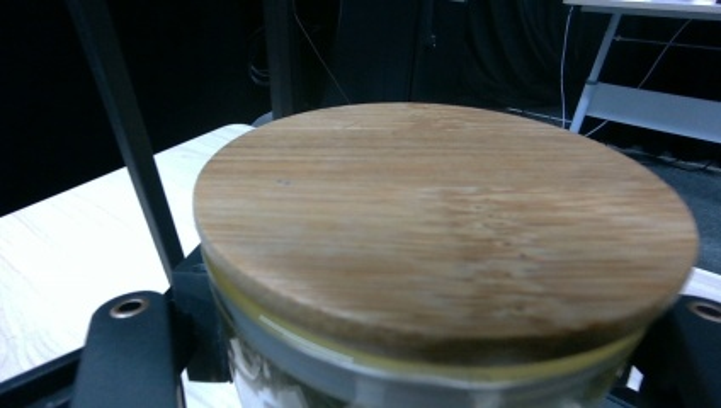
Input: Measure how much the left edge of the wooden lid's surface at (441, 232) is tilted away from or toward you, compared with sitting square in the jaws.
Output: Toward me by 1°
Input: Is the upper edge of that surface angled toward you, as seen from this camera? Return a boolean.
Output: False
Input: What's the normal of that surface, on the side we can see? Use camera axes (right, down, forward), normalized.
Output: x=0.02, y=-0.83, z=-0.56
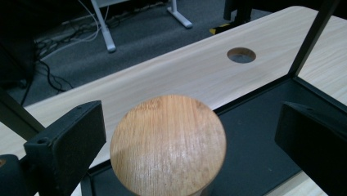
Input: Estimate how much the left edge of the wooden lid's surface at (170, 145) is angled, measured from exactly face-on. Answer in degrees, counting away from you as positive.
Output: 7
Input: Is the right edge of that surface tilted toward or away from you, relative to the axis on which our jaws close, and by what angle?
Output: Toward me by 6°
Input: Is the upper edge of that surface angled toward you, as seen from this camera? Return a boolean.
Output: False
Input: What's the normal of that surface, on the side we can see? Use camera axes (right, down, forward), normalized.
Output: x=-0.10, y=-0.66, z=-0.75
